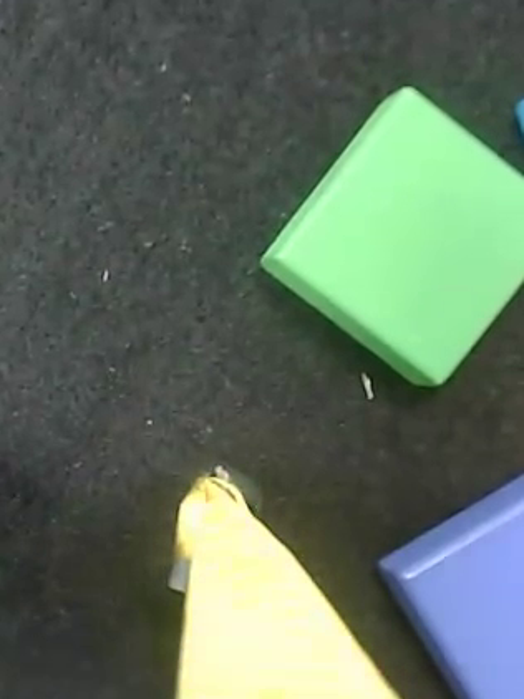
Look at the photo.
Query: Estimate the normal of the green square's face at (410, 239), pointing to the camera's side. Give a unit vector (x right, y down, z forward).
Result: [0.32, -0.02, -0.95]
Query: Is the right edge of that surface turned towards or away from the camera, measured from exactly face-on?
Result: away from the camera
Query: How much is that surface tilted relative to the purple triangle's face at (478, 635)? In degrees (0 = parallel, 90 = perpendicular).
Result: 10°
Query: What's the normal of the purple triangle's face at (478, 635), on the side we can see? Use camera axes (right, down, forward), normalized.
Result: [0.45, -0.12, -0.89]
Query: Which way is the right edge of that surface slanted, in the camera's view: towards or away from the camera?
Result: away from the camera
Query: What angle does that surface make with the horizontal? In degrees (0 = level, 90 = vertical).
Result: 10°
